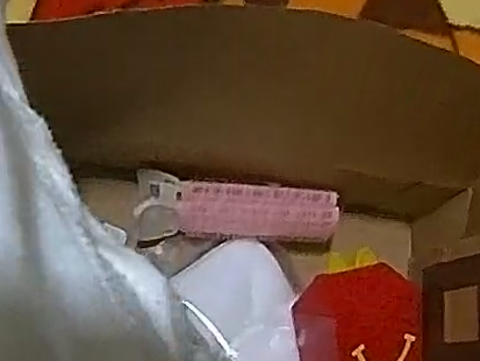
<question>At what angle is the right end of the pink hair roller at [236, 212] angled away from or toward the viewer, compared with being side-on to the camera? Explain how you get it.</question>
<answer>Ends: right [340, 220]; left [131, 204]
Axis, left to right (right, down, forward): (1.00, 0.07, 0.02)
Result: 1° away.</answer>
